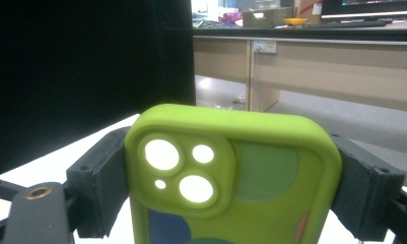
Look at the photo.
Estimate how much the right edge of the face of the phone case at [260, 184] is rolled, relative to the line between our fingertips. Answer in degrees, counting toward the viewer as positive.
7
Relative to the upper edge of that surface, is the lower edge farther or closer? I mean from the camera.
Farther
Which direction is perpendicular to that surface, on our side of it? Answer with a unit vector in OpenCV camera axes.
(-0.10, 0.29, -0.95)
